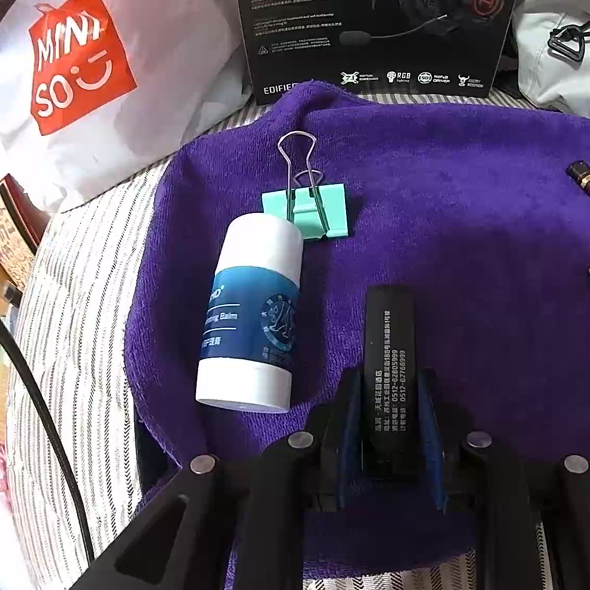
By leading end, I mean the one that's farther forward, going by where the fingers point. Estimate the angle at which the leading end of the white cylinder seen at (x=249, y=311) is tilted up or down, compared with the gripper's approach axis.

49 degrees up

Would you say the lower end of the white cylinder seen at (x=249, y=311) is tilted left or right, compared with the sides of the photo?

Left

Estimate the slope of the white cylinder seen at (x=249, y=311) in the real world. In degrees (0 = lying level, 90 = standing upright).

0 degrees

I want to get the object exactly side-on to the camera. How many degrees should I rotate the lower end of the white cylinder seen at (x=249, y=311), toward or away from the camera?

Turn it 24 degrees away from the camera

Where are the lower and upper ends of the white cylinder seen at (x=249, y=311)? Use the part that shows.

(x=238, y=410) and (x=269, y=214)

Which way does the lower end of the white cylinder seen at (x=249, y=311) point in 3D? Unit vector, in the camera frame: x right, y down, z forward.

(-0.10, 0.90, -0.43)

